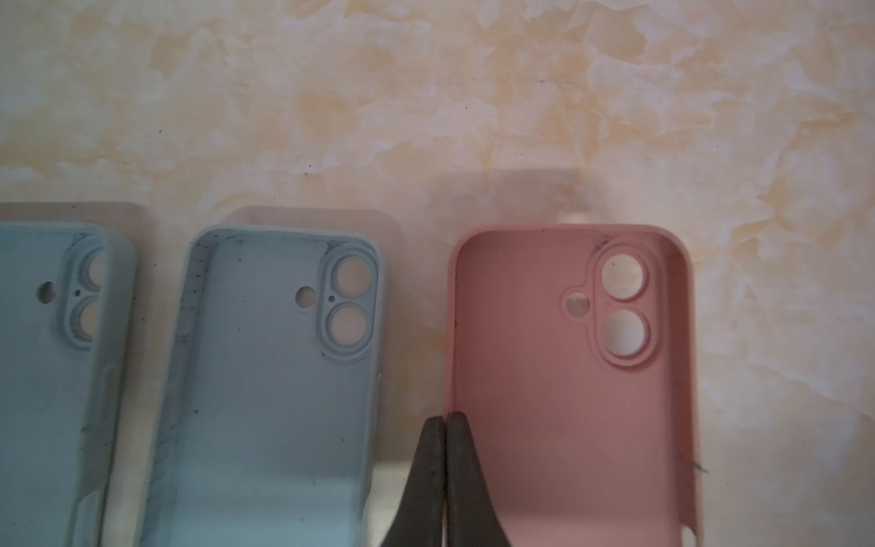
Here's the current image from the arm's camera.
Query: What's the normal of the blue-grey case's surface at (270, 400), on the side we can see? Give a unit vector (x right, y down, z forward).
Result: x=0.02, y=-0.10, z=-1.00
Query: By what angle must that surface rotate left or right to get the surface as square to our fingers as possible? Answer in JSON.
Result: {"turn": "left", "degrees": 2}
